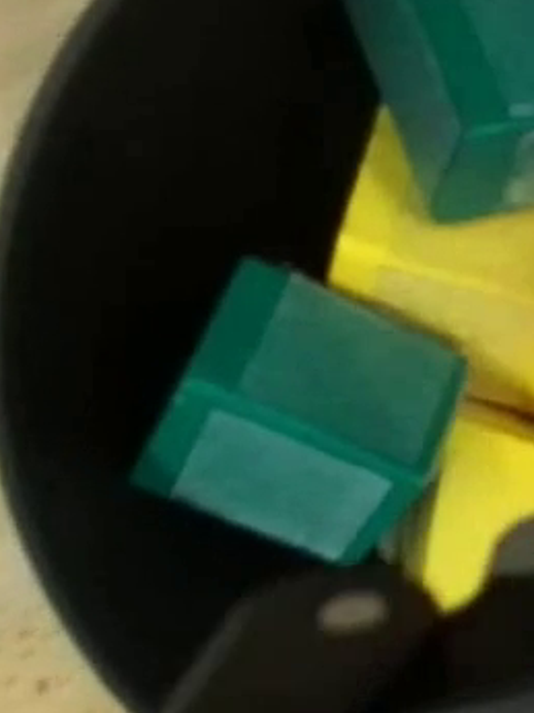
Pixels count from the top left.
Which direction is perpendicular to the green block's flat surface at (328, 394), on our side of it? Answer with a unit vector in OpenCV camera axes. (0.23, -0.46, -0.86)
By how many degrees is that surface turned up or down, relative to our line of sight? up by 27°
